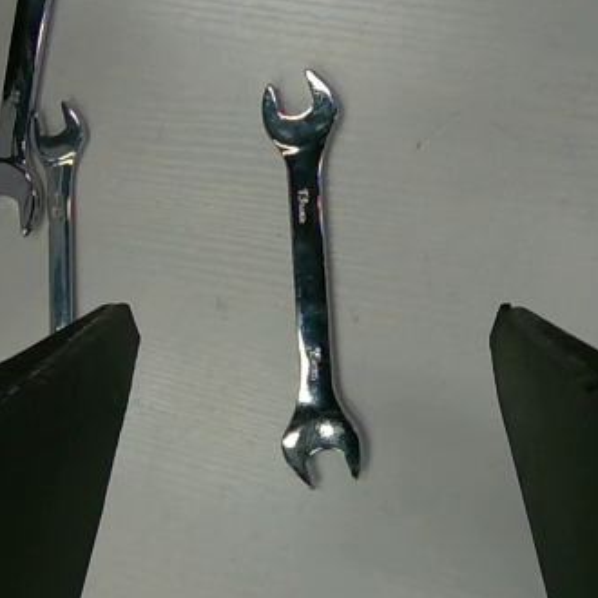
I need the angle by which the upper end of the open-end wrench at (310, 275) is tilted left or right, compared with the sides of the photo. left by 4°
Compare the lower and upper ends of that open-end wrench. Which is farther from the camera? lower
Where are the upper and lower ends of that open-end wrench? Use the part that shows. (297, 72) and (323, 485)
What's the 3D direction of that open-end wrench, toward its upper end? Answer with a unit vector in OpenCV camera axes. x=-0.06, y=-0.98, z=-0.17
